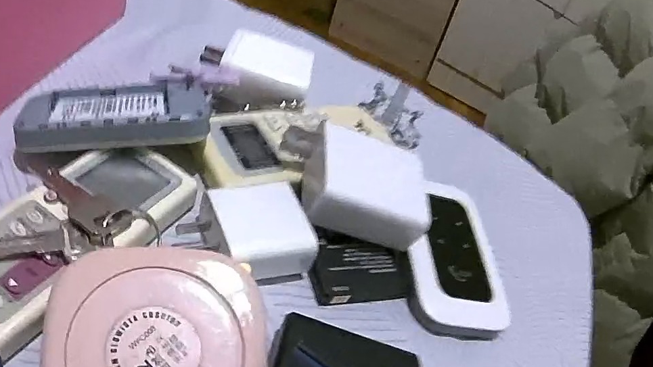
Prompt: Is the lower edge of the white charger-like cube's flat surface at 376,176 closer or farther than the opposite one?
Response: closer

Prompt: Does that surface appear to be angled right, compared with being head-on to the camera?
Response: yes

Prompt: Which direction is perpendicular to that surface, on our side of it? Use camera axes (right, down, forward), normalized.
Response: x=0.41, y=-0.56, z=-0.71

